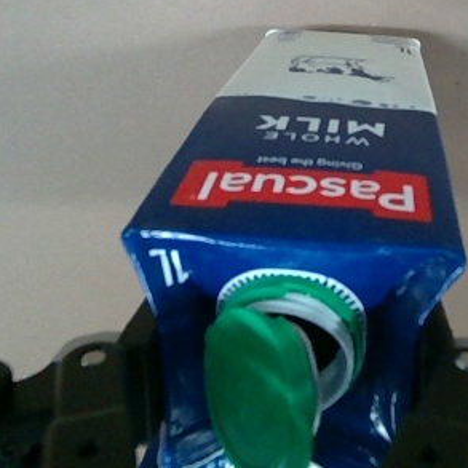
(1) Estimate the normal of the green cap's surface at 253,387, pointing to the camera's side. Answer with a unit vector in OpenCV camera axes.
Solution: [-0.62, 0.23, -0.75]
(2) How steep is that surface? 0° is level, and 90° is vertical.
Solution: 26 degrees
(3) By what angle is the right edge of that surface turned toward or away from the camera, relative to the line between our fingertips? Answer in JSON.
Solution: {"direction": "toward", "degrees": 29}
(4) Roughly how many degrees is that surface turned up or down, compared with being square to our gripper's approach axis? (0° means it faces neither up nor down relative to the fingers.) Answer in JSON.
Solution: {"direction": "up", "degrees": 2}
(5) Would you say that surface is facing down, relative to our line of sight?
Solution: yes
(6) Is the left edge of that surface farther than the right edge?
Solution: yes
